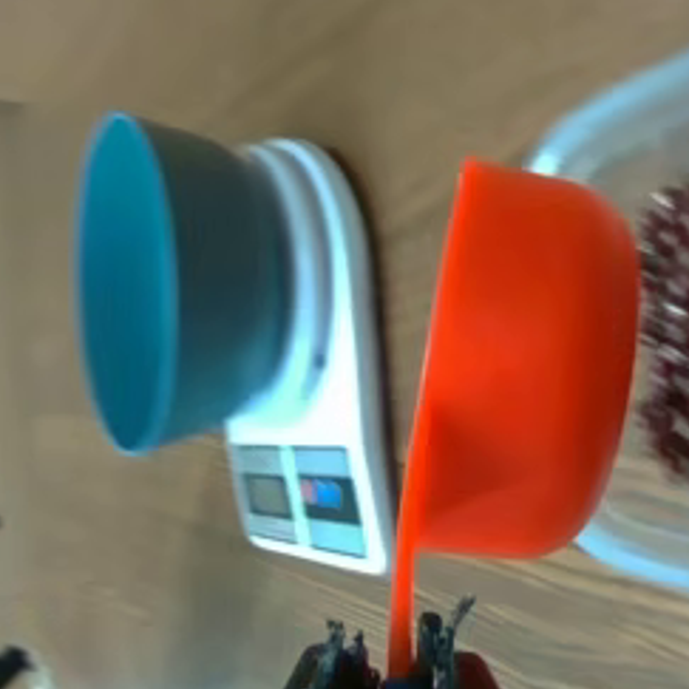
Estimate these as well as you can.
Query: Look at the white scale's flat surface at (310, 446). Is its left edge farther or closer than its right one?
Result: farther
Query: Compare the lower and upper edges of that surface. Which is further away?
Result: the lower edge
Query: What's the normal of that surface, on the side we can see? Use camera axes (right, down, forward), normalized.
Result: [-0.86, 0.14, -0.50]
